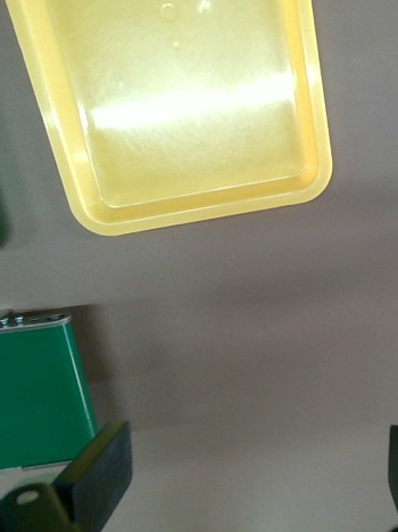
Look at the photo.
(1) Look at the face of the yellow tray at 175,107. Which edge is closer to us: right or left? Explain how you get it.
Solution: Normal (right, down, forward): x=-0.09, y=0.26, z=-0.96
Result: right
